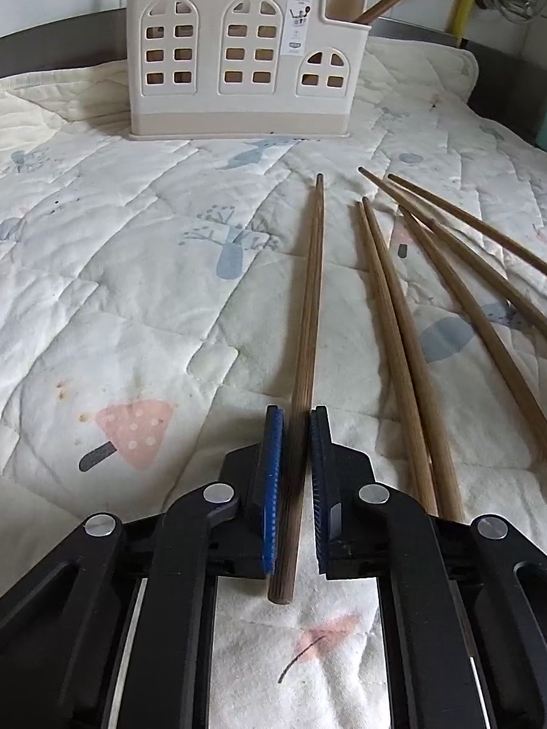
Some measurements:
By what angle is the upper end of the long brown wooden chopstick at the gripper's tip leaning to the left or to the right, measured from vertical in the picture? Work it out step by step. Ends: upper (323, 174); lower (280, 604)
Result: 6 degrees to the right
